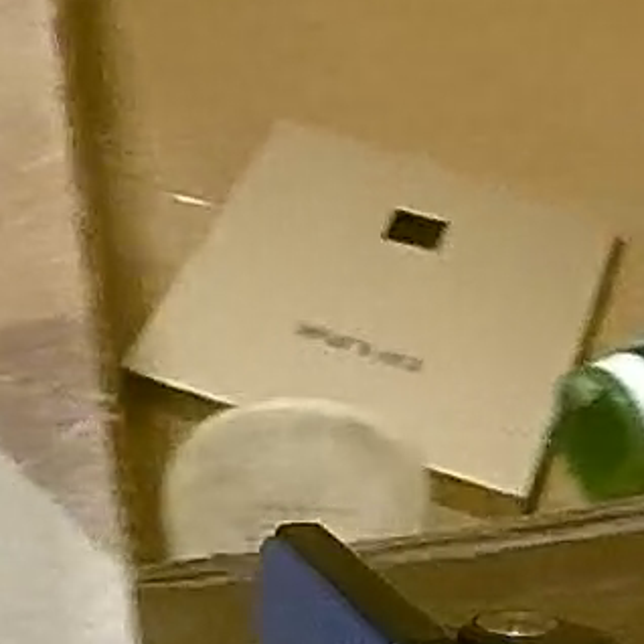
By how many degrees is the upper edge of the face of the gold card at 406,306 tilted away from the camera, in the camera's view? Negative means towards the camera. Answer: 45
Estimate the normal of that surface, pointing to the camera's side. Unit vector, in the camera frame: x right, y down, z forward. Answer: (0.06, -0.70, -0.72)
